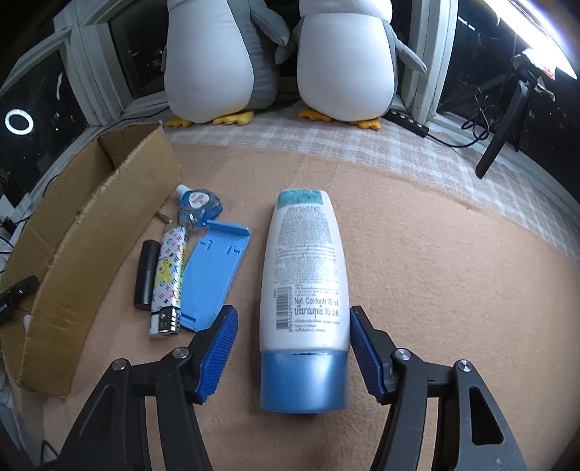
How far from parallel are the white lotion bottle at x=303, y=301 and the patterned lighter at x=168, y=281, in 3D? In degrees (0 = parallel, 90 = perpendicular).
11 degrees
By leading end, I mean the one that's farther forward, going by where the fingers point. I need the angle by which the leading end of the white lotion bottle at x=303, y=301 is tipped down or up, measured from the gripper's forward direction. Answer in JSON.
{"direction": "up", "degrees": 46}
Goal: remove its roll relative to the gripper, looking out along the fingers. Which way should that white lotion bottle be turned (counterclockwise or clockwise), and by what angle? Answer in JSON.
{"turn": "clockwise", "degrees": 1}
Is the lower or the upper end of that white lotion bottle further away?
upper
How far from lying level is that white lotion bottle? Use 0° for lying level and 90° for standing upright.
2 degrees
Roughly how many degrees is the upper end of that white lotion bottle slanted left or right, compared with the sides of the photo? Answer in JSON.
{"direction": "left", "degrees": 2}
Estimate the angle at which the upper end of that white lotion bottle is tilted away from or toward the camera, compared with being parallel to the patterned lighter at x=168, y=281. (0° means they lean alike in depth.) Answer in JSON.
{"direction": "toward", "degrees": 5}
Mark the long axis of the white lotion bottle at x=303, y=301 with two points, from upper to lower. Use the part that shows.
x=298, y=189 and x=306, y=413
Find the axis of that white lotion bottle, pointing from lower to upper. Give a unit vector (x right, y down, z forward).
(-0.01, -0.84, 0.55)
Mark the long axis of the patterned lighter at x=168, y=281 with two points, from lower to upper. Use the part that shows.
x=164, y=337 and x=176, y=225
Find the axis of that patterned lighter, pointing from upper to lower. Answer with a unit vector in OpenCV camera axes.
(0.17, 0.77, -0.62)
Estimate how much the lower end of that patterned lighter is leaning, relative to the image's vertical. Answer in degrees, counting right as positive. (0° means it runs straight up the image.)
-6
